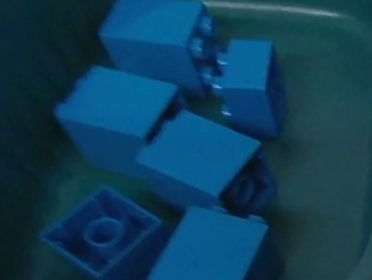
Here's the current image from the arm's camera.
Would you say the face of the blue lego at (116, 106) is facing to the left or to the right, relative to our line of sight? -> to the left
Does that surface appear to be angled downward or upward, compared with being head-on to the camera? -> upward
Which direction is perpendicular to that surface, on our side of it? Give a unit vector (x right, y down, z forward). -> [-0.27, -0.67, -0.70]
